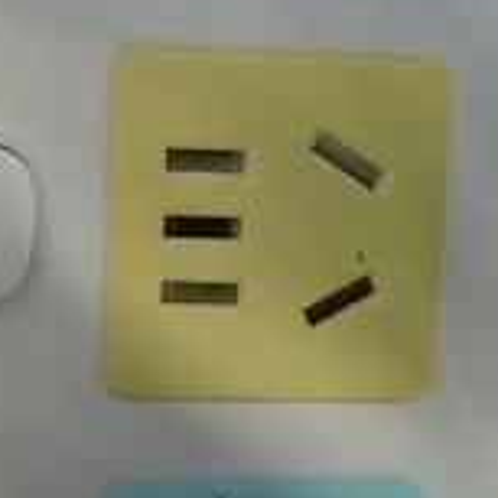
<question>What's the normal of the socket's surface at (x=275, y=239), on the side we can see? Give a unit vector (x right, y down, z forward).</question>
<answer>[0.25, 0.05, -0.97]</answer>
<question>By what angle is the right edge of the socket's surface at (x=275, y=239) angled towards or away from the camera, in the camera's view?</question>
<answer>away from the camera by 16 deg</answer>
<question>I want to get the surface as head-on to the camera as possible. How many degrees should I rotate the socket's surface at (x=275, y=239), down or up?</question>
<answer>turn it up by 3 deg</answer>
